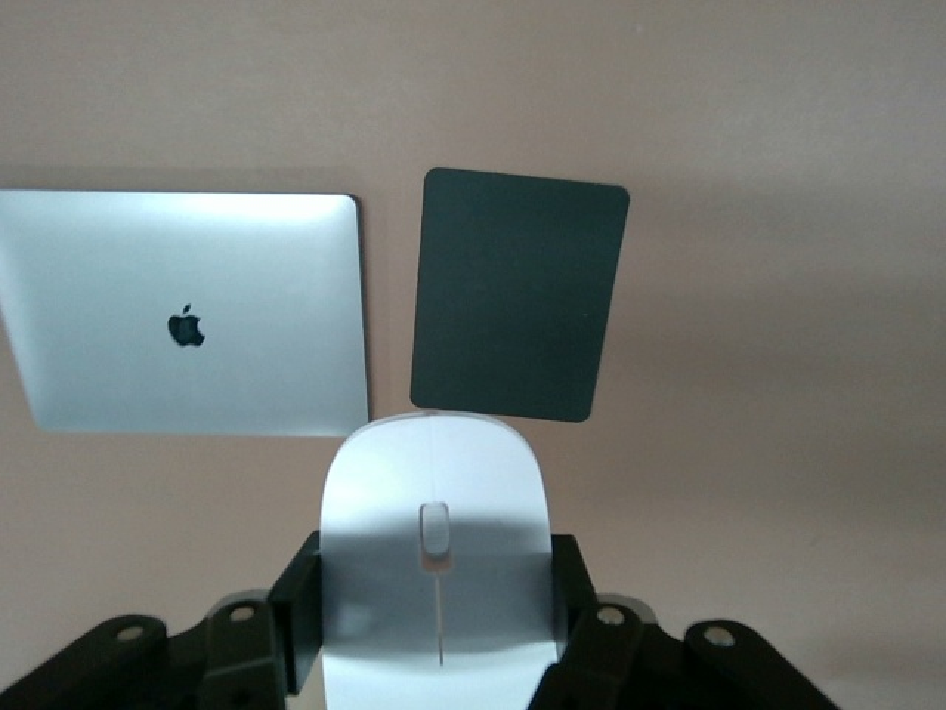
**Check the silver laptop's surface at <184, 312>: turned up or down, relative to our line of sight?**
Down

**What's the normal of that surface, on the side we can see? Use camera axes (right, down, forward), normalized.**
(-0.01, 0.34, -0.94)

